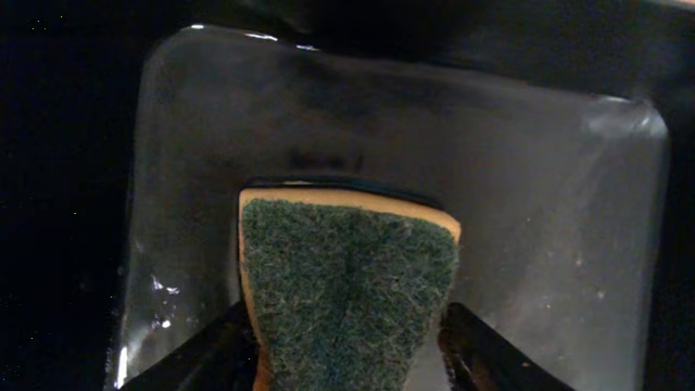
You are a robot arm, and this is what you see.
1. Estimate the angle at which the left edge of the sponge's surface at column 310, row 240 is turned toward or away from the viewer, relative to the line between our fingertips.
4° toward
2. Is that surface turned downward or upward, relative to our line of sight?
down
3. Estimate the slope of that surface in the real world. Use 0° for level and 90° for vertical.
7°
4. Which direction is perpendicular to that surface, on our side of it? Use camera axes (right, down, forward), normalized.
x=0.07, y=0.12, z=-0.99
